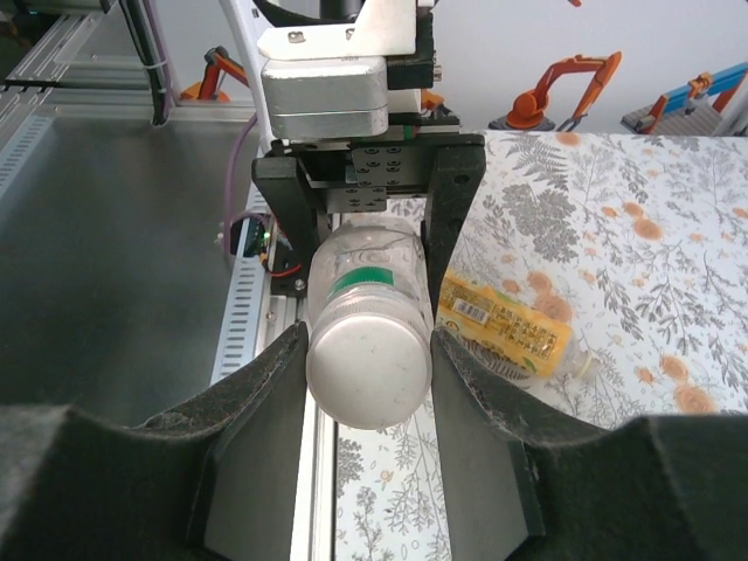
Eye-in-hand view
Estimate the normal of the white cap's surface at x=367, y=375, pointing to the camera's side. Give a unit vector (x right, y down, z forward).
[0.01, 0.29, -0.96]

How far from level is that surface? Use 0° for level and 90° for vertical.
54 degrees

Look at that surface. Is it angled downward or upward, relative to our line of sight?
down

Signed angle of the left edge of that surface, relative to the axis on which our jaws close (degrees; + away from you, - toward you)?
-1

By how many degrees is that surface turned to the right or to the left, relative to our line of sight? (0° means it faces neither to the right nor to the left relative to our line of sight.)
0 degrees

